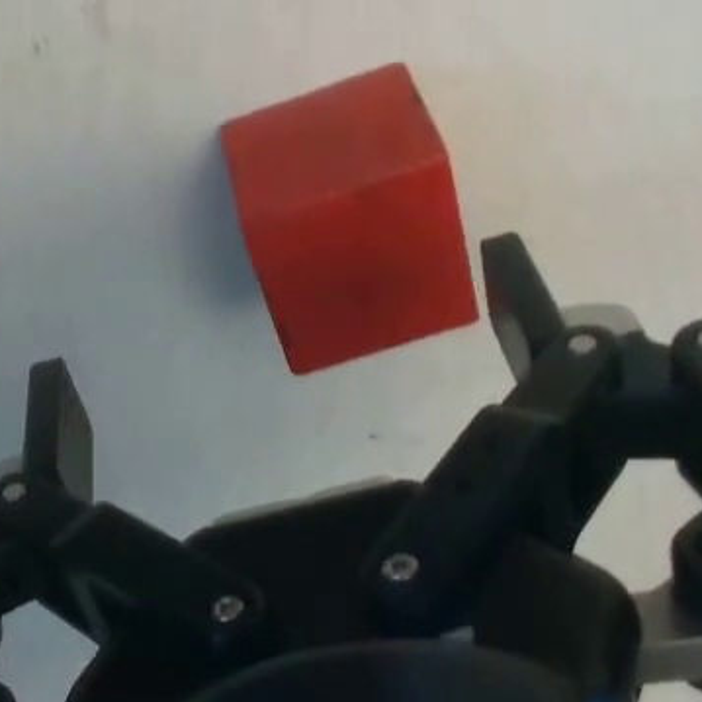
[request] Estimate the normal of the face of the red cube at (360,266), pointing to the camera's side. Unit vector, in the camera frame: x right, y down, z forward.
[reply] (0.16, 0.58, -0.80)
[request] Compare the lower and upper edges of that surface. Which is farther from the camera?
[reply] Lower.
